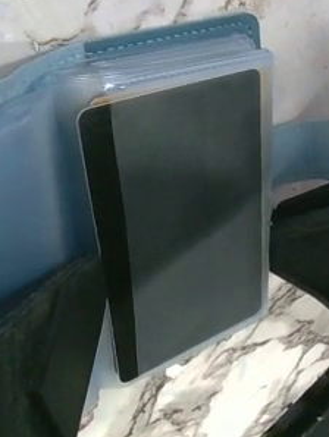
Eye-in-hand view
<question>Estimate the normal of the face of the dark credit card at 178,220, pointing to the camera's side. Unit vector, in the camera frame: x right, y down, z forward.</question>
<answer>(0.52, 0.40, -0.76)</answer>
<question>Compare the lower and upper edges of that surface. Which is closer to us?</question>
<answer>The upper edge</answer>
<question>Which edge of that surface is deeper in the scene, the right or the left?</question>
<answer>The right edge</answer>
